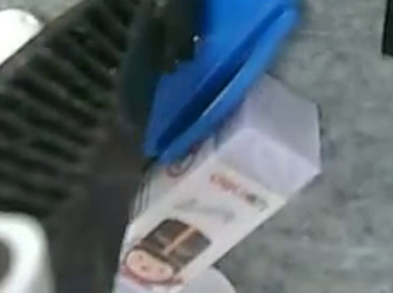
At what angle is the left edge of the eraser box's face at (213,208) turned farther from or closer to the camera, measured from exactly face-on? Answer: farther by 1°
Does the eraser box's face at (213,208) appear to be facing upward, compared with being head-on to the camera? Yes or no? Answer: no
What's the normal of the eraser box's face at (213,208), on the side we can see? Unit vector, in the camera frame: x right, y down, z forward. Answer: [-0.03, 0.73, -0.68]
